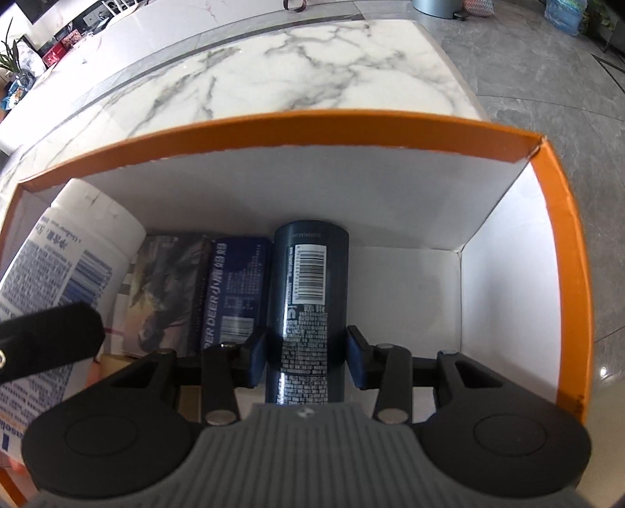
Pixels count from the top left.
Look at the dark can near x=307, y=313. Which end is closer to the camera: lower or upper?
lower

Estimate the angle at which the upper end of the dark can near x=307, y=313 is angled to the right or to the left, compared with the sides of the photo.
right by 3°

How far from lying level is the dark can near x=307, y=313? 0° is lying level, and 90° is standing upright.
2°

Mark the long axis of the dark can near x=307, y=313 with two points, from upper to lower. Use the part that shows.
x=311, y=220 and x=302, y=405

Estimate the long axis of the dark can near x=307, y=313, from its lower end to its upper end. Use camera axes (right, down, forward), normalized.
[0.04, -0.93, 0.37]

